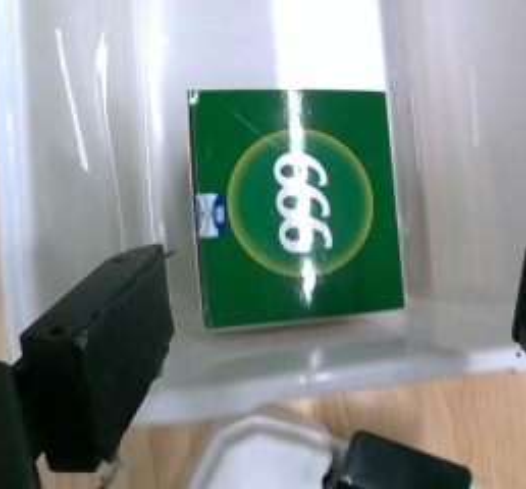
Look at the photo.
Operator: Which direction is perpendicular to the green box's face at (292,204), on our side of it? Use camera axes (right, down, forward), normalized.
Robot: (0.09, -0.05, -0.99)
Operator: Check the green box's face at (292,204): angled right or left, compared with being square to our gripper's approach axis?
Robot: Right.
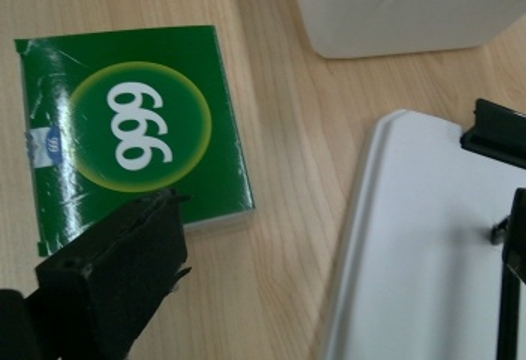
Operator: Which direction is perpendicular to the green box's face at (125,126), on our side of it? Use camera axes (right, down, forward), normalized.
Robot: (0.04, -0.22, -0.97)
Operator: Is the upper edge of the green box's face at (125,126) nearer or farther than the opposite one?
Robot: Farther.
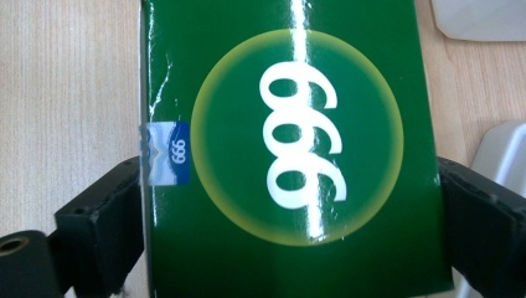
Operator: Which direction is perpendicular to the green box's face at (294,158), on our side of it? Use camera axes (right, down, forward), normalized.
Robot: (0.10, -0.11, -0.99)
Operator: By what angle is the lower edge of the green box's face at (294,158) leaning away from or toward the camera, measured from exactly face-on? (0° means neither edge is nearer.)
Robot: Toward the camera by 4°.
